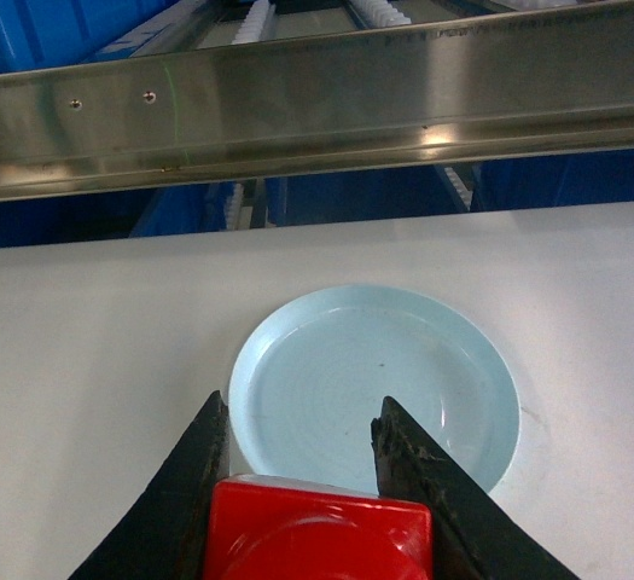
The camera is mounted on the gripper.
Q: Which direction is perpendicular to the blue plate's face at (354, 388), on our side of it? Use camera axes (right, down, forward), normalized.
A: (-0.03, -0.69, -0.72)
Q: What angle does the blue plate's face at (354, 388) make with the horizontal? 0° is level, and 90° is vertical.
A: 0°.
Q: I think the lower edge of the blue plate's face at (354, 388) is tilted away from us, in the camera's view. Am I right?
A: No.
